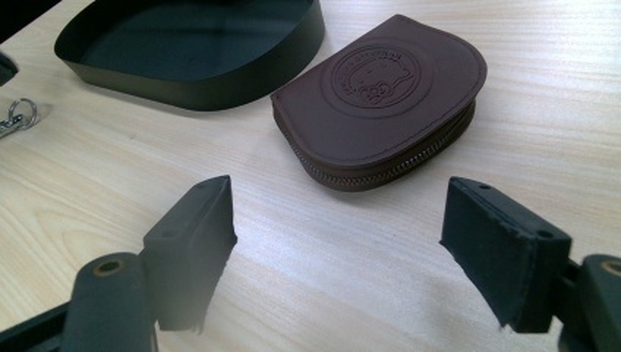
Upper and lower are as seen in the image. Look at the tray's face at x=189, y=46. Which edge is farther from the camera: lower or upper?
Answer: The upper edge.
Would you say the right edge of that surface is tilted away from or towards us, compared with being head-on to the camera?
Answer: Towards us.
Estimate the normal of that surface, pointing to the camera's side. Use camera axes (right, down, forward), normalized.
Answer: x=-0.26, y=-0.54, z=-0.80
